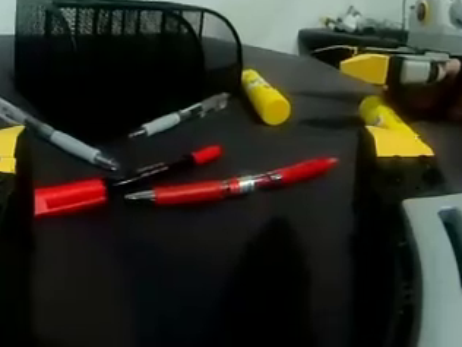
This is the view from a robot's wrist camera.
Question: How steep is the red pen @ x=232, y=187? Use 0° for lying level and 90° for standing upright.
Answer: 1 degree

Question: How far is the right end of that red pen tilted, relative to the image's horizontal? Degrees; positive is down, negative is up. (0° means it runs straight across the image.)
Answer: -10

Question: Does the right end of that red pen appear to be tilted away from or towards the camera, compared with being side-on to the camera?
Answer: away

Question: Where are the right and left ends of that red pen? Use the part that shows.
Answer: x=337, y=160 and x=124, y=198

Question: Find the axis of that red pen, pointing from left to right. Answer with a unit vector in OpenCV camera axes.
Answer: [0.89, -0.13, 0.44]

